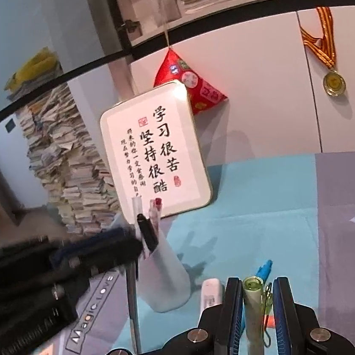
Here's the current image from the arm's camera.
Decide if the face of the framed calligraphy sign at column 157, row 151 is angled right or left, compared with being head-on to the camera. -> Left
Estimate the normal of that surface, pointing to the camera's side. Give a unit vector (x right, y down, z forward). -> (-0.32, 0.10, -0.94)
